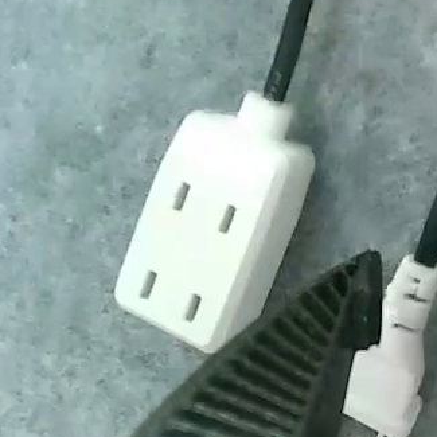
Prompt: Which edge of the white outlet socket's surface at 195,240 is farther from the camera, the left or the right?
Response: left

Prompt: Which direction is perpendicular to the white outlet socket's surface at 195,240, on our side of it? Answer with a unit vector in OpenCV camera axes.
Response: (-0.51, 0.08, -0.85)

